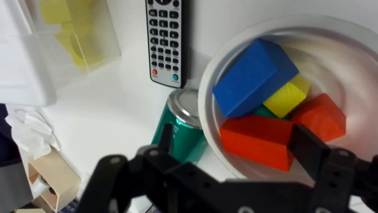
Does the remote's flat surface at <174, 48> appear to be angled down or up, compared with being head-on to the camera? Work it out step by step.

Normal (right, down, forward): x=-0.49, y=0.42, z=-0.76
Result: down

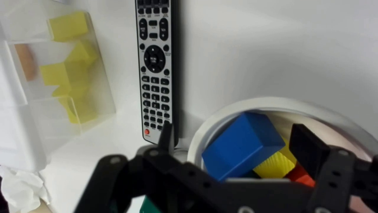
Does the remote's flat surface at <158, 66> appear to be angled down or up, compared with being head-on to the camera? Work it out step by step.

Normal (right, down, forward): x=-0.53, y=0.26, z=-0.81
Result: down

